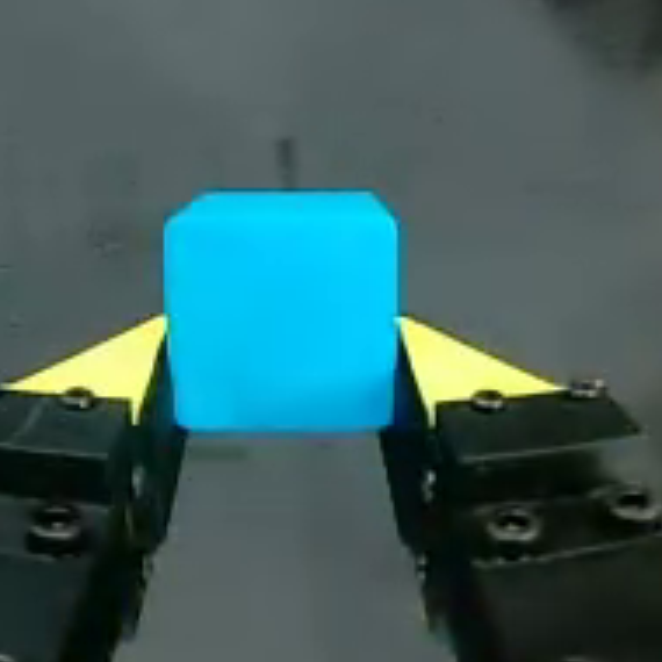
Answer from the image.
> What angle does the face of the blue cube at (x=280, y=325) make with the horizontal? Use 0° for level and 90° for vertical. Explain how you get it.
Normal (right, down, forward): [0.05, 0.32, -0.95]
Up: [-0.11, 0.26, -0.96]
Result: 10°
